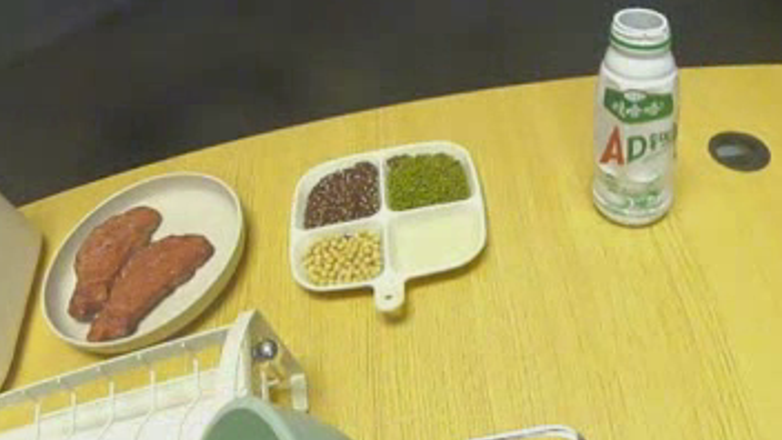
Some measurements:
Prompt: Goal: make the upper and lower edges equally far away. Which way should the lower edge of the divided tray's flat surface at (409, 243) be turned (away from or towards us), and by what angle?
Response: Turn it away from us by 41 degrees

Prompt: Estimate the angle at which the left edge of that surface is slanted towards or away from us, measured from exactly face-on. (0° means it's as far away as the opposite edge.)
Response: Away from us by 15 degrees

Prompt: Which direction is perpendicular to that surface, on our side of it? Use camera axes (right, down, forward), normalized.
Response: (-0.22, -0.67, -0.71)

